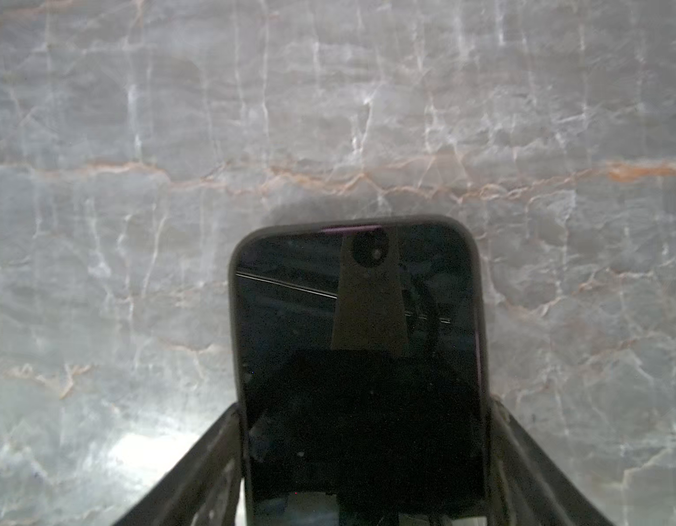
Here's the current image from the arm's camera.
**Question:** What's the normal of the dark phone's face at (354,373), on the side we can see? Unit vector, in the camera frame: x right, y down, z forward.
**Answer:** x=-0.12, y=0.03, z=-0.99

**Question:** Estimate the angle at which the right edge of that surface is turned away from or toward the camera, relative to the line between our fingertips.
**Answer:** toward the camera by 3 degrees

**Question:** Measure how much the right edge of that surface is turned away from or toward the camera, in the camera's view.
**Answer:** toward the camera by 4 degrees

